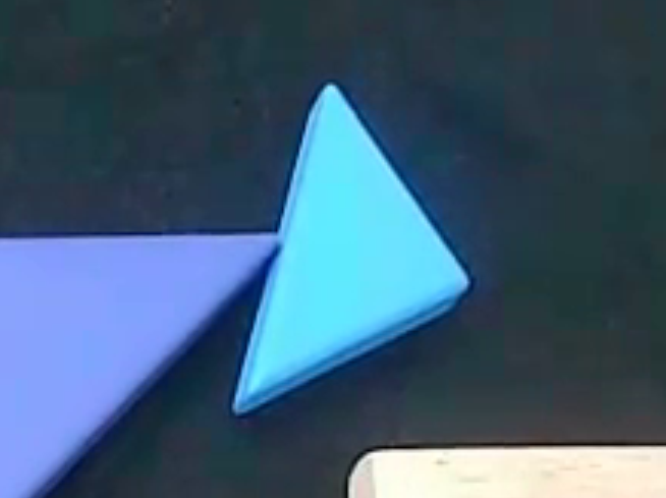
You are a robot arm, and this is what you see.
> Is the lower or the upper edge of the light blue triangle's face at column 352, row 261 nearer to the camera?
Lower
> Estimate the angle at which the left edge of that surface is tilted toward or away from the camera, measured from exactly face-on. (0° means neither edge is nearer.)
Toward by 21 degrees
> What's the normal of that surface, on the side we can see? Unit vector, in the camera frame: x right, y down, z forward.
(0.30, -0.46, -0.83)
